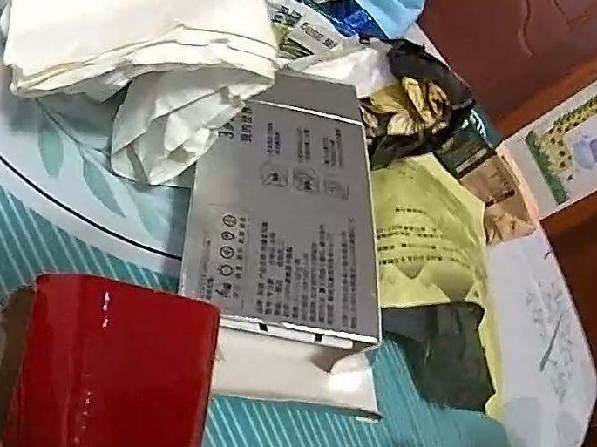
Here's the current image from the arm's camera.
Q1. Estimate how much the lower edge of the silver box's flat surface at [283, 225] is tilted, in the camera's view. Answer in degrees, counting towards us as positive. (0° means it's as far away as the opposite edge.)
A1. 32

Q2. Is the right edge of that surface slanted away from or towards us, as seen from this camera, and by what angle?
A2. 14 deg away

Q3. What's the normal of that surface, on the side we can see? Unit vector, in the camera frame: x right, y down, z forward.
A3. [0.23, -0.53, -0.82]

